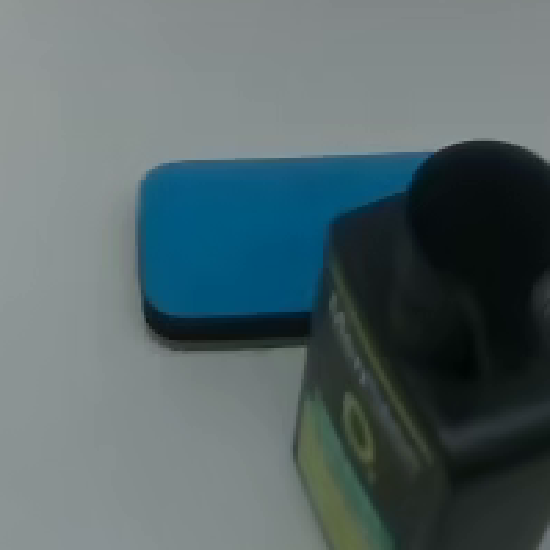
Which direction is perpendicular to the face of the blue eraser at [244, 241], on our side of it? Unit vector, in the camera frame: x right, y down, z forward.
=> (0.09, -0.49, -0.87)
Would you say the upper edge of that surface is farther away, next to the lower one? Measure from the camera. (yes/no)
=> Yes.
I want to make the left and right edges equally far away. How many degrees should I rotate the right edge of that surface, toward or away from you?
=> Turn it 5 degrees toward me.
